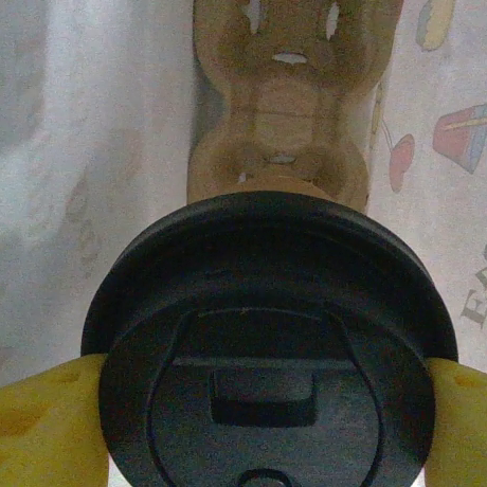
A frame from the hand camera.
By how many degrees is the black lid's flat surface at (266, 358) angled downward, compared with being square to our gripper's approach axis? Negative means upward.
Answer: -7
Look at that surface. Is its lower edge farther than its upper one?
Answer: yes
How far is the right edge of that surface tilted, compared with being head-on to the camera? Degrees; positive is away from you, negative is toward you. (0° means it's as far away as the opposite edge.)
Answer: -1
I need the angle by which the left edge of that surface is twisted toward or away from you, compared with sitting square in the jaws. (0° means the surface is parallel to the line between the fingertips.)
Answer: 0°
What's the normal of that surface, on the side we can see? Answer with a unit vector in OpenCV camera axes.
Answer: [-0.06, 0.37, -0.93]
